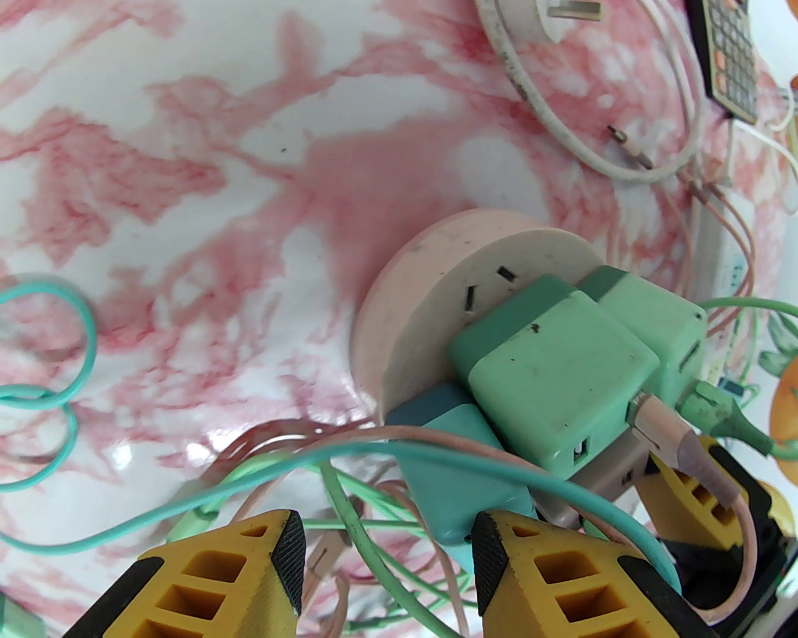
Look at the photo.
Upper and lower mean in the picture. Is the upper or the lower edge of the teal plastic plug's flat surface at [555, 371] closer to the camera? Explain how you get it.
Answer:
Normal (right, down, forward): (-0.29, -0.61, -0.73)
Result: The lower edge.
